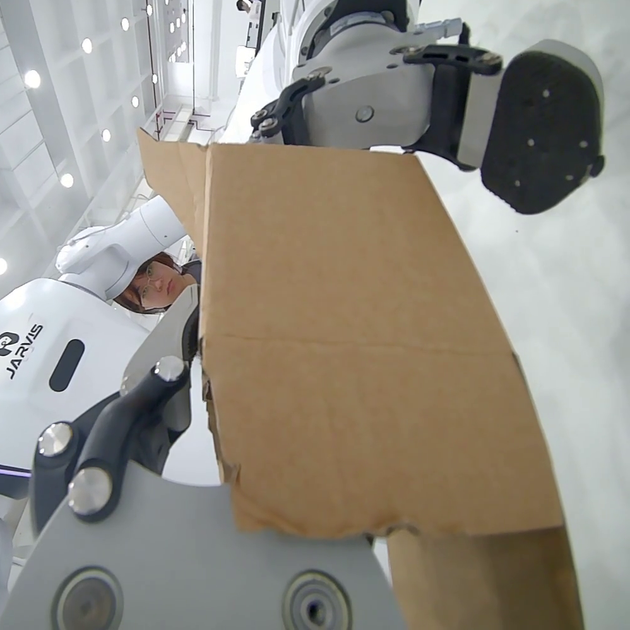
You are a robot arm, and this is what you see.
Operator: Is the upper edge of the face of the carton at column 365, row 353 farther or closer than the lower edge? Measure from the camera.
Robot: farther
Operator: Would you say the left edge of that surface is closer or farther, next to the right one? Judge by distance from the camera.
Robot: closer
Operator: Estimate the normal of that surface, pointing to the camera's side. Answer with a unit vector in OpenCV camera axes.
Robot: [0.26, -0.49, -0.83]
